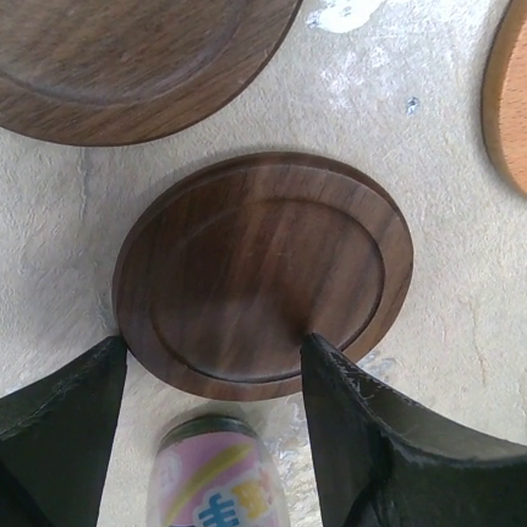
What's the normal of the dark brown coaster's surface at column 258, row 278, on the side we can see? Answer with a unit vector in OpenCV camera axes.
x=0.19, y=0.56, z=-0.81
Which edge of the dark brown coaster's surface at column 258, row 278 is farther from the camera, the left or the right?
Right
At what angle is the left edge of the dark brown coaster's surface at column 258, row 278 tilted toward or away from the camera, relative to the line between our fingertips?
Toward by 8°
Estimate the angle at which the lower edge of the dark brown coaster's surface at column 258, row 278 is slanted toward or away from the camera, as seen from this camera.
Away by 36°
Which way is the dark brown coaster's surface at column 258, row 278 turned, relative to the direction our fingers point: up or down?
Up
